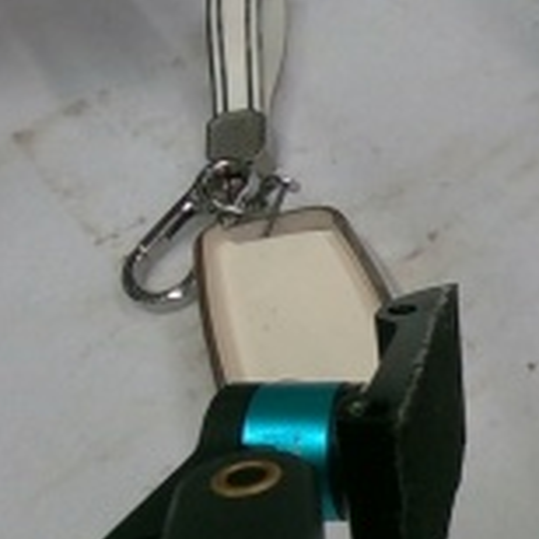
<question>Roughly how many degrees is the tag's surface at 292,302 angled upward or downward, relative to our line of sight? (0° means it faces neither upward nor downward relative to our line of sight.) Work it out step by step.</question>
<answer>Normal (right, down, forward): [-0.31, -0.67, -0.67]
Result: 42 degrees up</answer>
